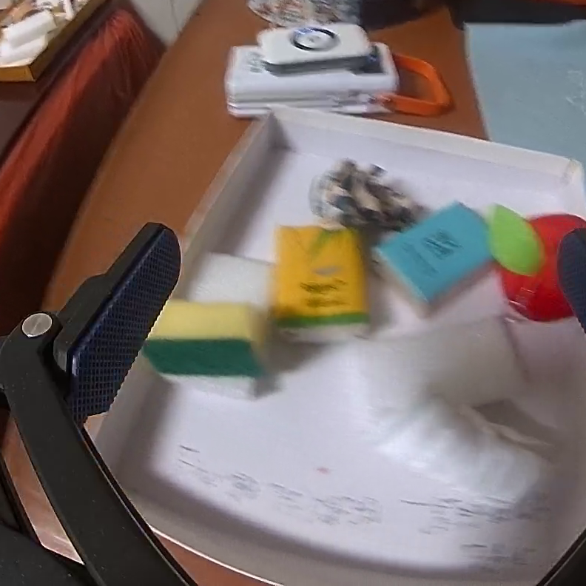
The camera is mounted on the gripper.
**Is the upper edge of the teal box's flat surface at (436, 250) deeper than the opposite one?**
yes

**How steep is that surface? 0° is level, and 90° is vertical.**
2 deg

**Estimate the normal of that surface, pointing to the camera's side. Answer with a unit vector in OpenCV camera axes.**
x=-0.06, y=-0.47, z=-0.88

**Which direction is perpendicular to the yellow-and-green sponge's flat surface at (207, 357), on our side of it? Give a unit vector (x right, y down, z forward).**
x=0.06, y=0.77, z=-0.64

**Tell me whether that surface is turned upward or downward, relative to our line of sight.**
down

